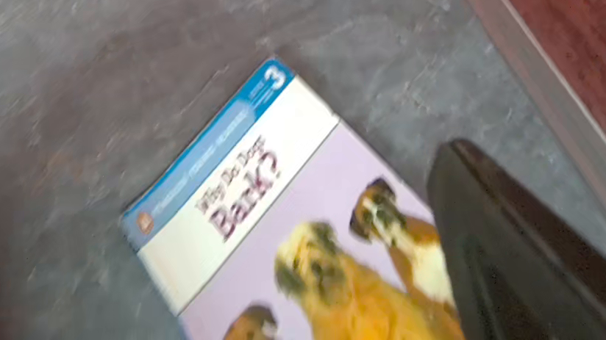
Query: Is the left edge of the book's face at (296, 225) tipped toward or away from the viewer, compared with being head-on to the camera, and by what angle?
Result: Away from the viewer by 1 deg
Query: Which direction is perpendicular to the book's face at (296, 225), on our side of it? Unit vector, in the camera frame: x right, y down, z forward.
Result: [0.00, -0.16, -0.99]
